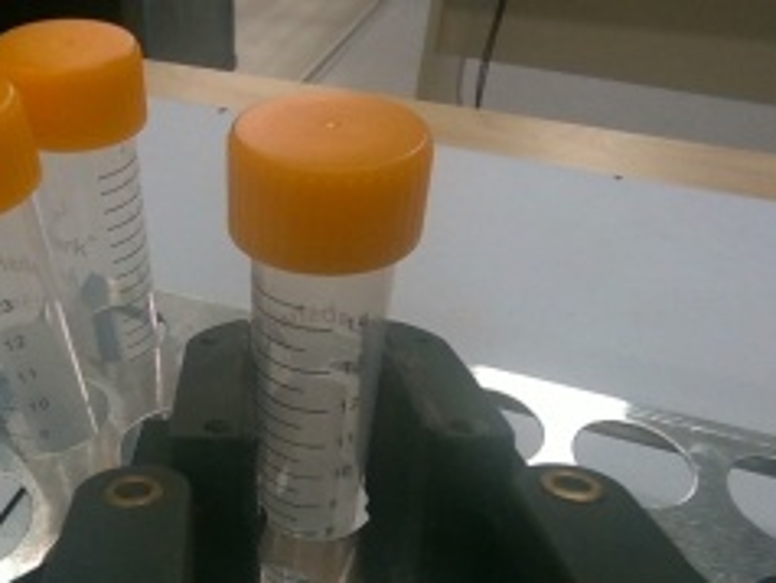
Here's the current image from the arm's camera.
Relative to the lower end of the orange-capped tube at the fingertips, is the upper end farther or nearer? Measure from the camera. nearer
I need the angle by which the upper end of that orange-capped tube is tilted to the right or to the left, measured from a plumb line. 2° to the left
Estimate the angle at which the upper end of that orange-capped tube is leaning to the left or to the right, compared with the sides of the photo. 2° to the right
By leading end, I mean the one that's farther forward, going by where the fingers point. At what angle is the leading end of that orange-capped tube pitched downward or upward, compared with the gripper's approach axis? 61° downward
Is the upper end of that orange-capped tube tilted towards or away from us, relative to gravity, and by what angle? 2° towards us
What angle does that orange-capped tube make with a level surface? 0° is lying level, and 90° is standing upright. 87°
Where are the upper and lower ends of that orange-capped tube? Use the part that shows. (325, 92) and (311, 538)
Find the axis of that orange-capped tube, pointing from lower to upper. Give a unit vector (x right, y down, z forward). x=0.08, y=-0.77, z=-0.63
